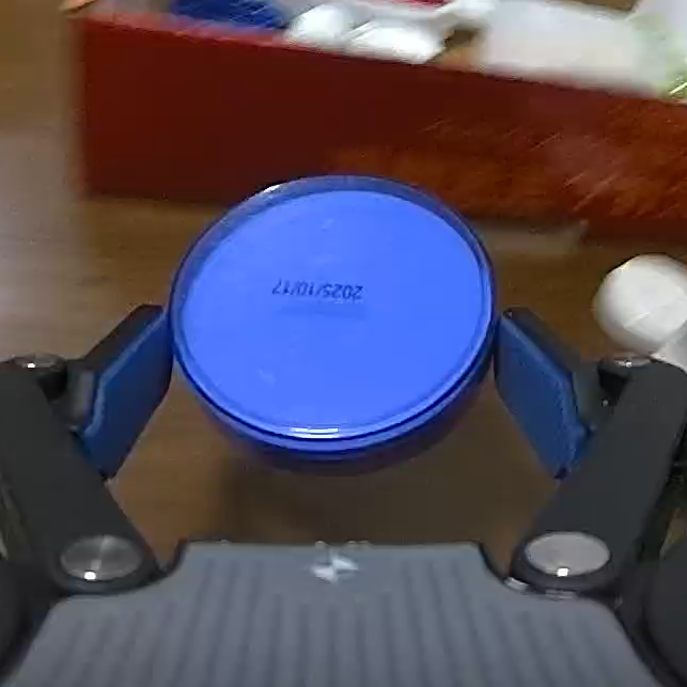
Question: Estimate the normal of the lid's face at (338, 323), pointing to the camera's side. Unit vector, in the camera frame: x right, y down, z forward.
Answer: [-0.06, -0.52, -0.85]

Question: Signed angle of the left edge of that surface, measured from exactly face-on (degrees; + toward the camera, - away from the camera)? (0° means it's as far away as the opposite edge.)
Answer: -5

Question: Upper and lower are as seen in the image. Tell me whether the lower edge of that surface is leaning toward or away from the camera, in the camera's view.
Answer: Toward.

